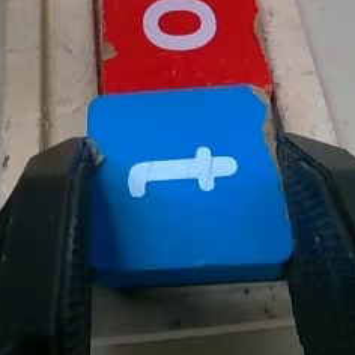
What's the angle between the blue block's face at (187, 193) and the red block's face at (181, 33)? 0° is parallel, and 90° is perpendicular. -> 3°.
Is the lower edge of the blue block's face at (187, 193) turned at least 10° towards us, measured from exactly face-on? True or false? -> True.
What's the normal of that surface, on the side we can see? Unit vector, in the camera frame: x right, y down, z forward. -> [-0.01, -0.46, -0.89]
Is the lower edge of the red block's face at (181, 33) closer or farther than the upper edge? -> Closer.
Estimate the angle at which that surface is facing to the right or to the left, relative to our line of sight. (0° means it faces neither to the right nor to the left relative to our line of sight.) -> 0°.
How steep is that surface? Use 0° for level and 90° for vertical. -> 1°.
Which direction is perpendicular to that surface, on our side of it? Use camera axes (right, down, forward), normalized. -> [0.00, -0.40, -0.92]
